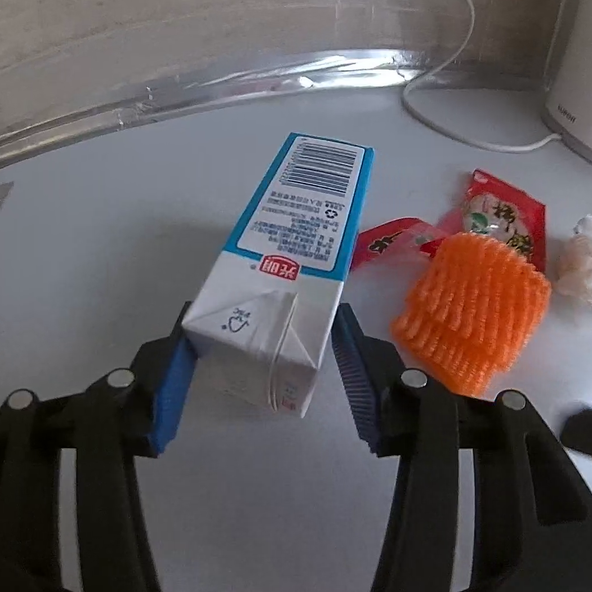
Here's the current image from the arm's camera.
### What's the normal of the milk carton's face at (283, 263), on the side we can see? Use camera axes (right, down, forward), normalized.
x=-0.01, y=-0.49, z=-0.87

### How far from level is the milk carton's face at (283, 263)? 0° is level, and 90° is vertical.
4°

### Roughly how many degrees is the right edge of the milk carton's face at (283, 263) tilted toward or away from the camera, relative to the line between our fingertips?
Toward the camera by 6°

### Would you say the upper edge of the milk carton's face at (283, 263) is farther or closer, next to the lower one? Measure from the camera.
Farther

